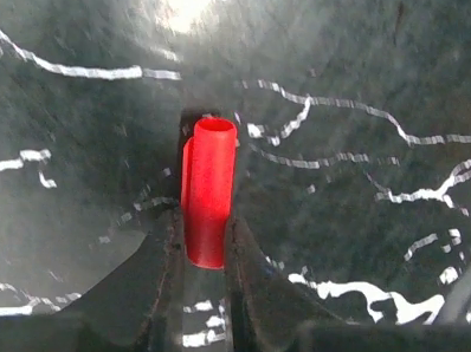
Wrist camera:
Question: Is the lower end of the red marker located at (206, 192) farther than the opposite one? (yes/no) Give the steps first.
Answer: Ends: lower (201, 267); upper (212, 118)
Axis, upper to lower (right, down, forward): (-0.09, 0.94, 0.34)
Result: Yes

